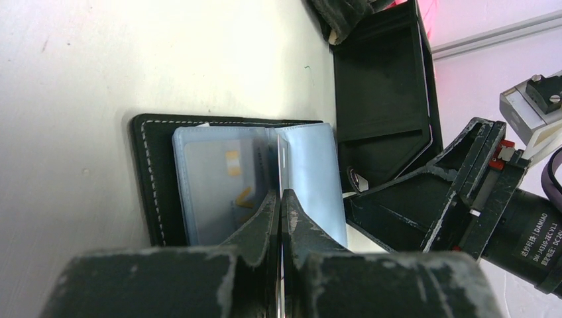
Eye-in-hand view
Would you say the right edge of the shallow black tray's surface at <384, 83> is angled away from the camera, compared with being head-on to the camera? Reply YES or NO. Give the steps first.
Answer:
Normal (right, down, forward): x=-0.63, y=-0.15, z=-0.76
Result: NO
